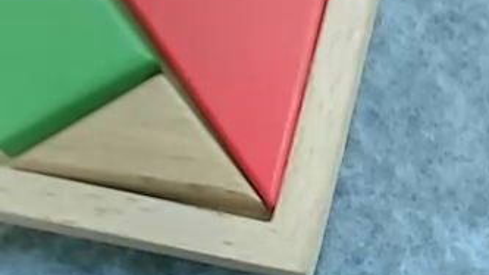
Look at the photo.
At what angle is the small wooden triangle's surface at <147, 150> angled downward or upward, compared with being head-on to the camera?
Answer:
Up by 23°
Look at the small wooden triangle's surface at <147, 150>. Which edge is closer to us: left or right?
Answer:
Right
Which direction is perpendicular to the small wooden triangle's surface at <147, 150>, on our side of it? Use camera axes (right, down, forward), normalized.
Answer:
x=-0.20, y=-0.39, z=-0.90
